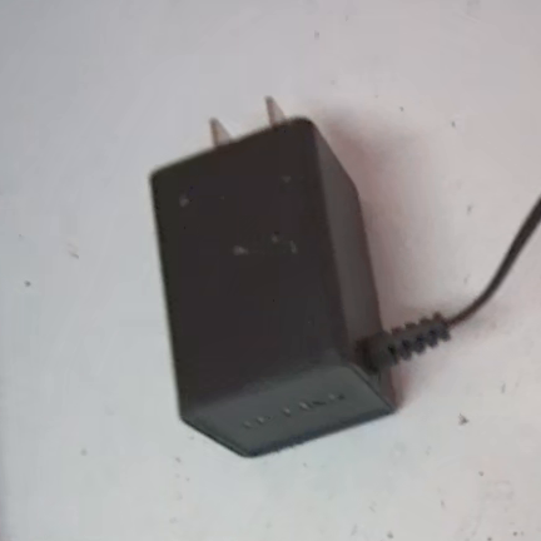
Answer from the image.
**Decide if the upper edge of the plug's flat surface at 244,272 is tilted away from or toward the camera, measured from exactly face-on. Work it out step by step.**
Normal (right, down, forward): (-0.45, -0.44, -0.77)
Result: away

